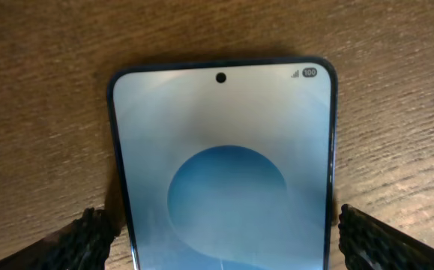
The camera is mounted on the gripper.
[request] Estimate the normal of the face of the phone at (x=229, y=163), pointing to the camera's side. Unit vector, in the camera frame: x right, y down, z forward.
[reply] x=-0.03, y=0.22, z=-0.97
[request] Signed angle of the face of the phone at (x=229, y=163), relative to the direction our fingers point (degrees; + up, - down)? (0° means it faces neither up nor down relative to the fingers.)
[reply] 13
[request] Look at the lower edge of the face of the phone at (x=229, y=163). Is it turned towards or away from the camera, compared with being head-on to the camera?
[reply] away
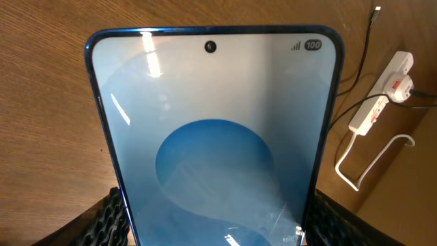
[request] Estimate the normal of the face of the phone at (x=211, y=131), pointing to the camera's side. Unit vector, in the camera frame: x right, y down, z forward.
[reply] x=-0.02, y=0.38, z=-0.92
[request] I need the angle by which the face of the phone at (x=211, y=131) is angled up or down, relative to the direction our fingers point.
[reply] 4° up
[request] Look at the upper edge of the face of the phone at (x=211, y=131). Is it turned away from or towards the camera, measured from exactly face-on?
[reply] towards
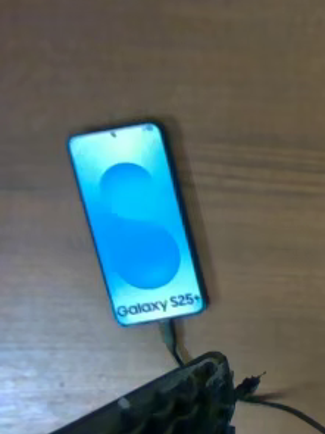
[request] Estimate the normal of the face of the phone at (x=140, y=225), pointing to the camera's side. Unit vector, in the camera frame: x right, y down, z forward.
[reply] x=-0.51, y=0.12, z=-0.85
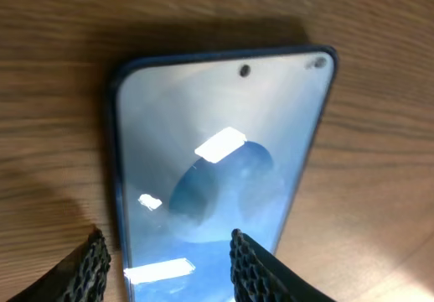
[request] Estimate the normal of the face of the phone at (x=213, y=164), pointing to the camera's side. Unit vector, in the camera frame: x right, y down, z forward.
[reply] x=0.51, y=0.49, z=-0.70
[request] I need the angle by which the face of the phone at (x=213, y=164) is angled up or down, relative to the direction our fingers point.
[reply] 6° down
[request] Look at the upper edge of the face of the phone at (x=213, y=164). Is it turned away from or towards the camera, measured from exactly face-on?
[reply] towards
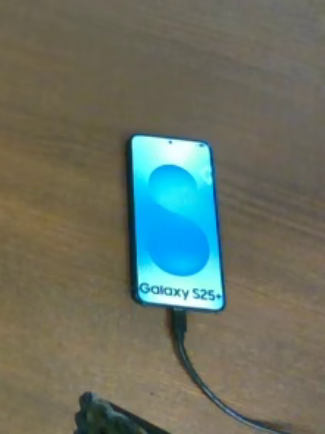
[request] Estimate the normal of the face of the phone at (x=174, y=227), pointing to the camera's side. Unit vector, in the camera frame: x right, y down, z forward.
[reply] x=0.52, y=-0.32, z=-0.79
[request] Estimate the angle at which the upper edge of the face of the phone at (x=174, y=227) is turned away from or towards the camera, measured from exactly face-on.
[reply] 21° away
